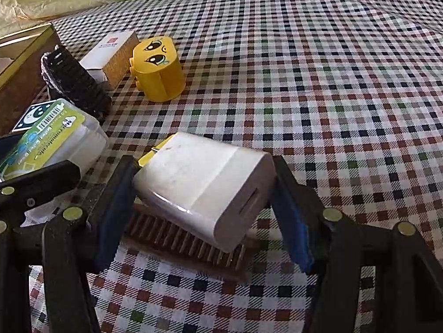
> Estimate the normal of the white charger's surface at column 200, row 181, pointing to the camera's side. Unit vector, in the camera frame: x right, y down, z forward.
[-0.32, -0.63, -0.71]
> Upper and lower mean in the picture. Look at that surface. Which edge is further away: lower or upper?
The upper edge.
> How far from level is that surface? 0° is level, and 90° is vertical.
13 deg.
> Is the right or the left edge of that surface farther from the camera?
The left edge.
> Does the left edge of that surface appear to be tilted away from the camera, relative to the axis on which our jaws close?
Yep.
